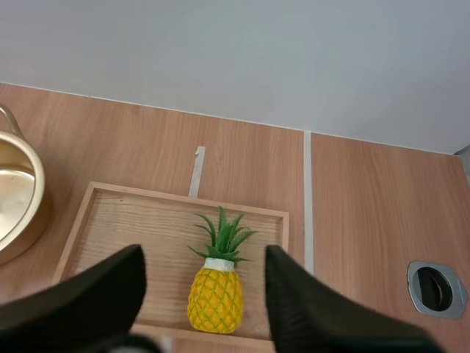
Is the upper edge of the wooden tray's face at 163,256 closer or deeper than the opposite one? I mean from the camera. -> Deeper
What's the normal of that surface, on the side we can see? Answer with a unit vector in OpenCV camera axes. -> x=0.11, y=-0.43, z=-0.90
